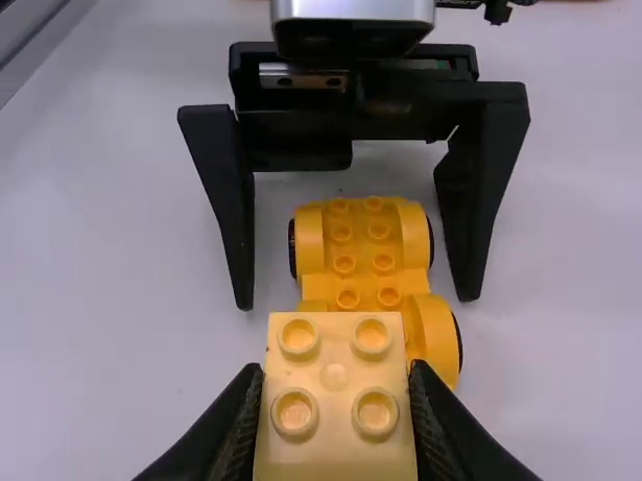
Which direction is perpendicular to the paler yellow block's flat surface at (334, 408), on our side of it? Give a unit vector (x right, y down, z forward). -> [-0.04, -0.59, -0.81]
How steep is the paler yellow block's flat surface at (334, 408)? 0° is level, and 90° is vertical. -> 1 degree.
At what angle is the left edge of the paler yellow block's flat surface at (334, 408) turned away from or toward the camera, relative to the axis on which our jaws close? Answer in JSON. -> {"direction": "none", "degrees": 0}
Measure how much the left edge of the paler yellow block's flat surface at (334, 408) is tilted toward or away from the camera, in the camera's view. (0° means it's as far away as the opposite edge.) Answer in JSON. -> {"direction": "away", "degrees": 1}
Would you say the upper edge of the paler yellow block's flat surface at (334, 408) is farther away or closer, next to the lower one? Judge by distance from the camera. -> Farther away.
